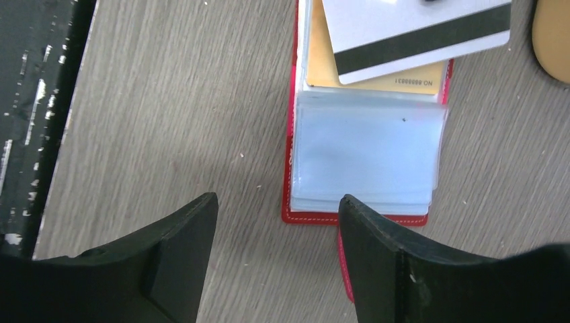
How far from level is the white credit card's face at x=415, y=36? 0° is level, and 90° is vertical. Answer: 24 degrees
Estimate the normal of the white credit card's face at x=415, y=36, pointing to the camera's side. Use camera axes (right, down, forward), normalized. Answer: (-0.22, 0.41, -0.88)
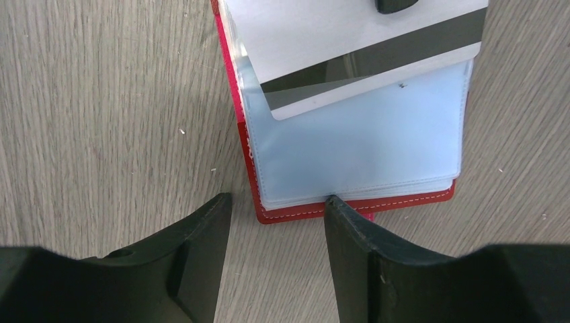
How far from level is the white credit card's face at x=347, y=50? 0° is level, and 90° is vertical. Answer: 2 degrees
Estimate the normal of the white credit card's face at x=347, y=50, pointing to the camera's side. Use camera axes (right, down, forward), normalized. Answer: (0.04, 0.47, -0.88)
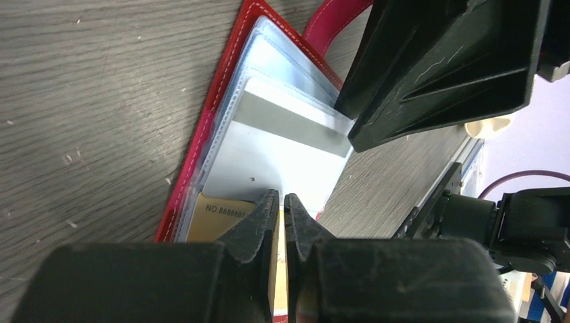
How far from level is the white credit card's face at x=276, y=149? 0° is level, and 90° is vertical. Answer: 7 degrees
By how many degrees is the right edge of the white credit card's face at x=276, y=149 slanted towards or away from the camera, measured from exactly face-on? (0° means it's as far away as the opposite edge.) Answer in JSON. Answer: {"direction": "away", "degrees": 40}
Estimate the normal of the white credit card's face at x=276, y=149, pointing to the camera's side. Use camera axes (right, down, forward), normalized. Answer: (0.65, 0.21, -0.73)
